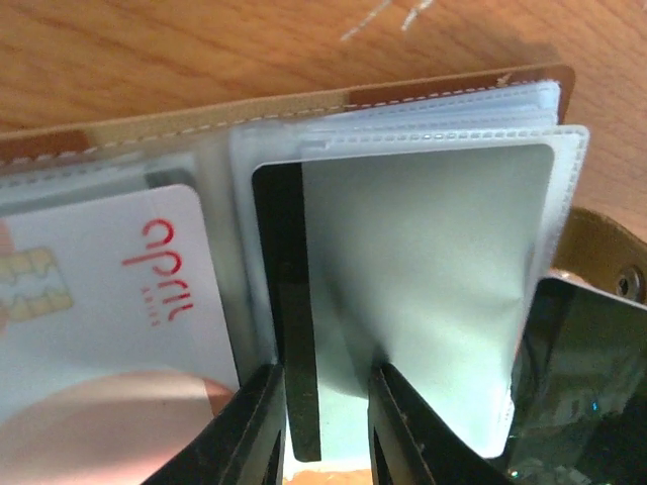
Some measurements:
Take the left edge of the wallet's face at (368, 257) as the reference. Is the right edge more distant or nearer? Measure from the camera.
More distant.
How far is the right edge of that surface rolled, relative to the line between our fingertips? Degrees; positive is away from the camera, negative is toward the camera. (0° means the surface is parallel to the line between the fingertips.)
9
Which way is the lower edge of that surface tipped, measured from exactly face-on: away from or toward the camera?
Away from the camera.
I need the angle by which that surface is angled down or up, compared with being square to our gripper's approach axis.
Down by 1 deg.
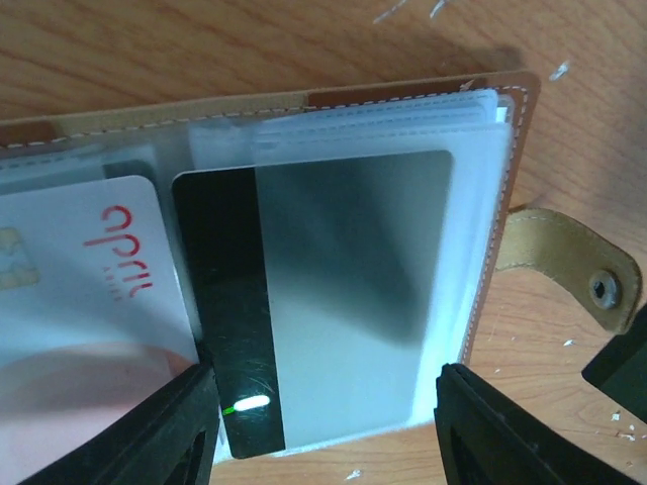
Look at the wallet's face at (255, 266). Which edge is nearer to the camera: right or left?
The left edge.
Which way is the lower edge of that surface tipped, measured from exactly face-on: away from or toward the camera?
Away from the camera.
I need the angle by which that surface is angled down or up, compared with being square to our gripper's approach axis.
Down by 5 deg.
